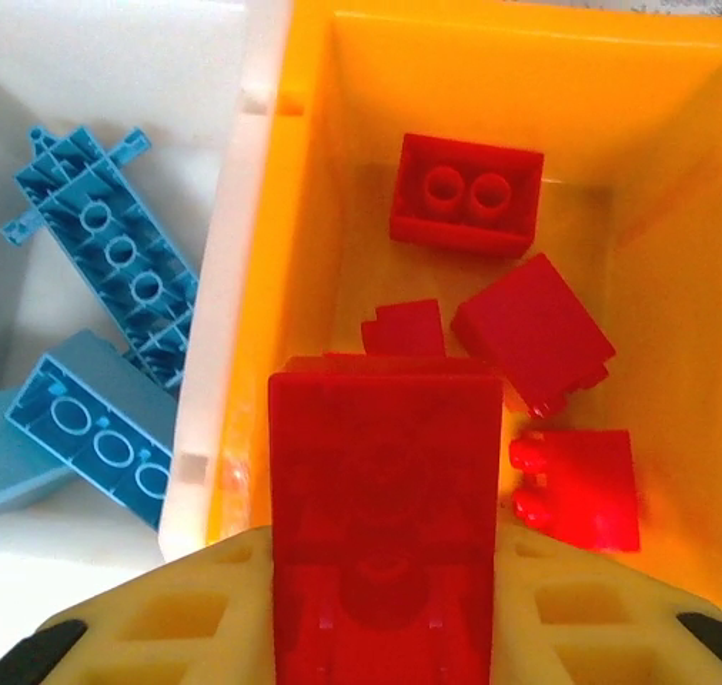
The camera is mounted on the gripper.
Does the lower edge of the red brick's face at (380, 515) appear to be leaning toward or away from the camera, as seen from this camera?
Away
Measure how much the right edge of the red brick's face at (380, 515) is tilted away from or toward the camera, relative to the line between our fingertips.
0 degrees
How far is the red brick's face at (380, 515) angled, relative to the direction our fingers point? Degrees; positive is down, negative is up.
-18
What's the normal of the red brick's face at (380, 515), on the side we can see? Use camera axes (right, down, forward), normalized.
(-0.02, 0.13, -0.99)
